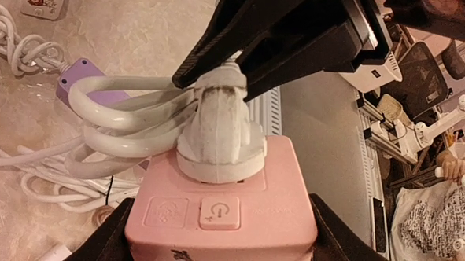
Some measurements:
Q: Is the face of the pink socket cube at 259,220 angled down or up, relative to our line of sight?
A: Up.
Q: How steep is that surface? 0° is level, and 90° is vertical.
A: 46°.
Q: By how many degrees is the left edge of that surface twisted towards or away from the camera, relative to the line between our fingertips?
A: 0°.
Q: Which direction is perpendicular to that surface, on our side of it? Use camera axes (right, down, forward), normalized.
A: (0.01, -0.79, -0.61)
